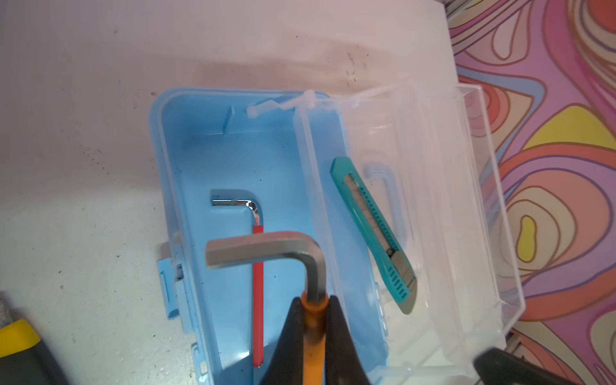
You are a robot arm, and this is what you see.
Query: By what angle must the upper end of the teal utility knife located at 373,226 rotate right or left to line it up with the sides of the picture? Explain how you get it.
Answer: Ends: upper 337,157; lower 416,310
Result: turn it 27 deg right
